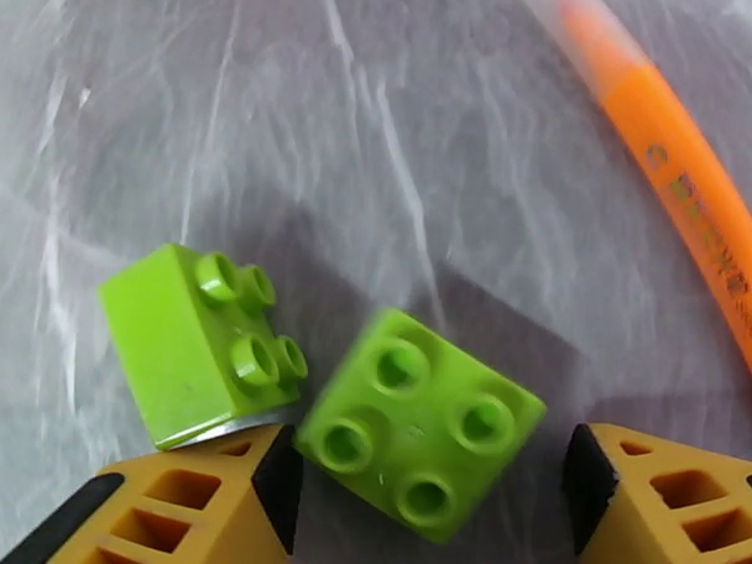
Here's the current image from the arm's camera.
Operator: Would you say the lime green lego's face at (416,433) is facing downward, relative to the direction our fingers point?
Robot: no
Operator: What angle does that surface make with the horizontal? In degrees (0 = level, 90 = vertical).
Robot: 3°
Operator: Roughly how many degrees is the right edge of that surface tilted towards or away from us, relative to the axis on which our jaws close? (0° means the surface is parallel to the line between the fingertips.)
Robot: 8° towards us
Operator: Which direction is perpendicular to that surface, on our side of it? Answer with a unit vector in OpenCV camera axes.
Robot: [-0.25, -0.10, -0.96]
